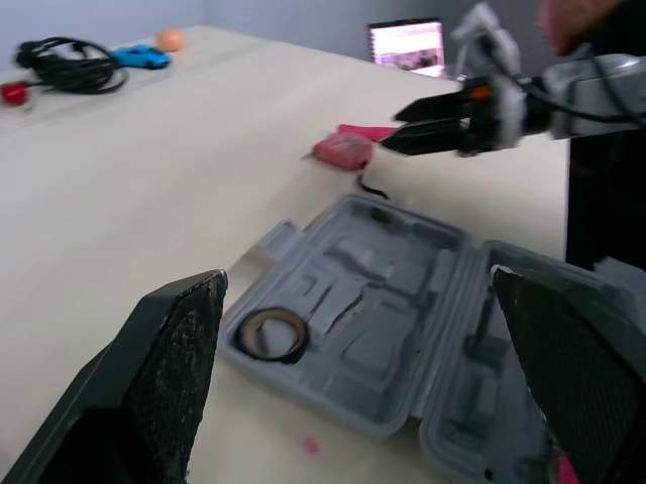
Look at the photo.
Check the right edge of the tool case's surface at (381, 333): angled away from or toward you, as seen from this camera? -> Away.
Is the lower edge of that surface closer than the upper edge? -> Yes.
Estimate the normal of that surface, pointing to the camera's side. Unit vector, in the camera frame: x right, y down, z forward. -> (0.10, -0.77, -0.64)
